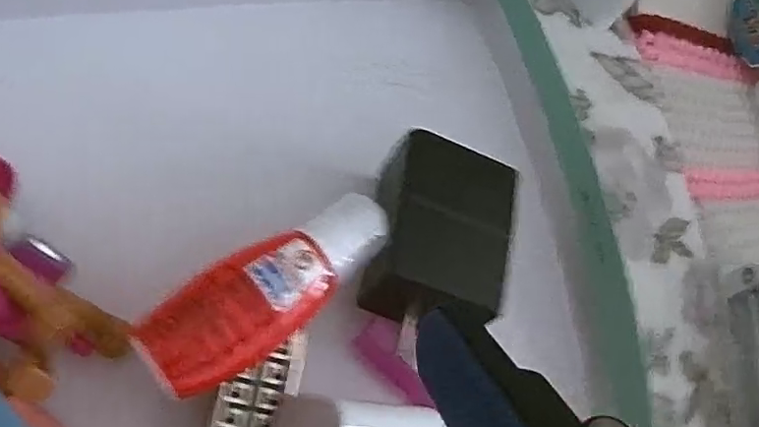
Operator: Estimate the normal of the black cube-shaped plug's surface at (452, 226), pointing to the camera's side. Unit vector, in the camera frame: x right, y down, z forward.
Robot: x=0.37, y=-0.40, z=-0.84
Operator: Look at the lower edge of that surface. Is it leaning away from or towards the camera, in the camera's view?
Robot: towards the camera
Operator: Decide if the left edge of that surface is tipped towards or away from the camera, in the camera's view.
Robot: towards the camera
